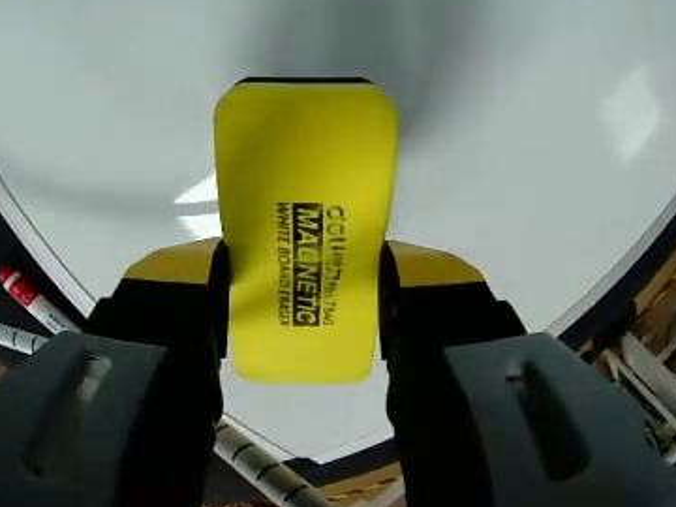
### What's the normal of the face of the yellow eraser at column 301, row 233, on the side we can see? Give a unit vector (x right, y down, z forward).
[0.05, 0.51, -0.86]

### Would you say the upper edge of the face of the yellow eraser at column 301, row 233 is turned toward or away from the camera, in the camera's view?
toward

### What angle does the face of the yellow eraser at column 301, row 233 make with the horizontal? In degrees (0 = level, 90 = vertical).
2°

